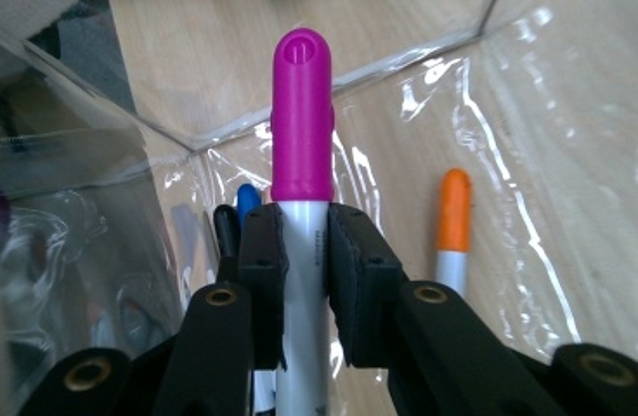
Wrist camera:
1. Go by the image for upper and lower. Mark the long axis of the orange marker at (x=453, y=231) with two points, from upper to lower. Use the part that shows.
(x=456, y=168) and (x=450, y=293)
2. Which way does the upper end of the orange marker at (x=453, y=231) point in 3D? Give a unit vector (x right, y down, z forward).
[0.09, -0.98, 0.15]
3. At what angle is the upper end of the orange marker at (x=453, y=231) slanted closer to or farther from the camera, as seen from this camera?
farther from the camera by 7 deg
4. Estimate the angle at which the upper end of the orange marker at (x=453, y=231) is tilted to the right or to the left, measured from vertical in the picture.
to the right by 3 deg
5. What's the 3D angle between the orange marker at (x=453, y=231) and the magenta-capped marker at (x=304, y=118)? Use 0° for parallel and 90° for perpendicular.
9 deg
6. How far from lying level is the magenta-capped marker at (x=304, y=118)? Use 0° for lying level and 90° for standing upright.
7 deg
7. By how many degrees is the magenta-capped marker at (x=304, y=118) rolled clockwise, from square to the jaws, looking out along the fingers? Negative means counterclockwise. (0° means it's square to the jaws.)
2
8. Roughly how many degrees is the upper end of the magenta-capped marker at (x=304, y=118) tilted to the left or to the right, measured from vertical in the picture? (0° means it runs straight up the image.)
to the right by 3 deg
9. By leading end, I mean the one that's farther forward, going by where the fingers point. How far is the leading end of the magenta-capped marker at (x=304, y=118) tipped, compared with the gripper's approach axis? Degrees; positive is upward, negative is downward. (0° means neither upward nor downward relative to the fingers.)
73
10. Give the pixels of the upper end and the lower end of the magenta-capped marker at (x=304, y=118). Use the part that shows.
(x=308, y=28) and (x=301, y=201)
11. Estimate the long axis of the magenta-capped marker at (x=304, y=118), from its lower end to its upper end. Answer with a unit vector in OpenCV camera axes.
[0.05, -1.00, -0.01]
